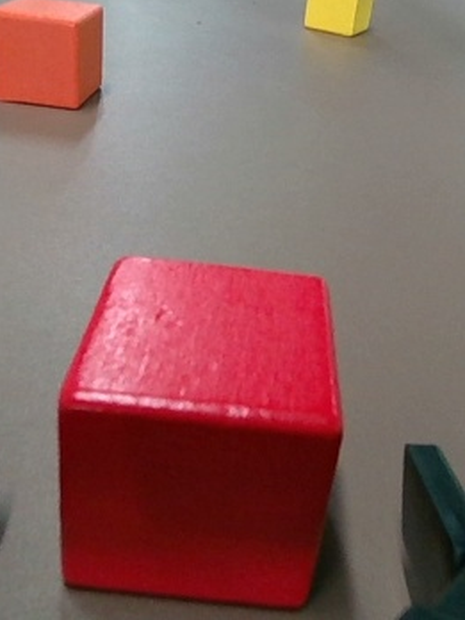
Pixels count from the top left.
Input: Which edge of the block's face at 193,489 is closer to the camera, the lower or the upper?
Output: The upper edge.
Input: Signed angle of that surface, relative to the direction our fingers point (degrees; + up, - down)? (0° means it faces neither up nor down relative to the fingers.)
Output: -17
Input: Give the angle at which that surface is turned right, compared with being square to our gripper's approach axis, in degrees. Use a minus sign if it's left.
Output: -2
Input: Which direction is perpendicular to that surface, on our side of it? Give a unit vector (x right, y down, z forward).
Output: [-0.04, 0.52, -0.85]
